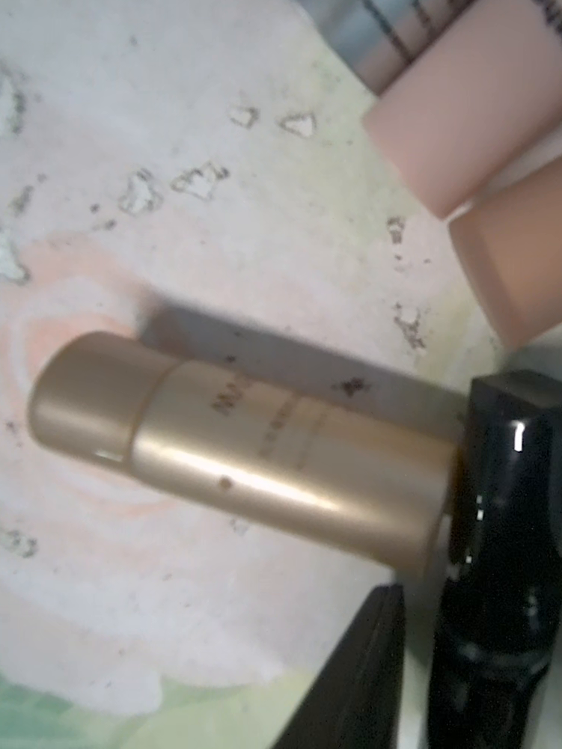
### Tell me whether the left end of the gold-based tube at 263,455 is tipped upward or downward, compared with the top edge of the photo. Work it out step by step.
Ends: left 39,377; right 443,517
Result: Upward

